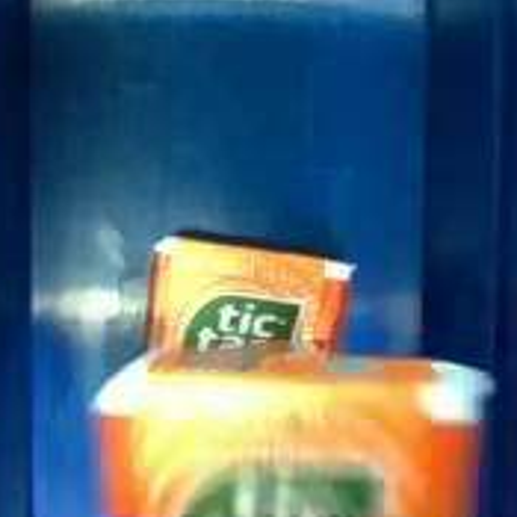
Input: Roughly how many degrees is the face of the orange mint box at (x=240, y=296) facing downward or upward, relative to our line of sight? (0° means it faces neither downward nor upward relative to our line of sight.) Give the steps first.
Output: Normal (right, down, forward): x=0.01, y=-0.21, z=-0.98
Result: 10° up.
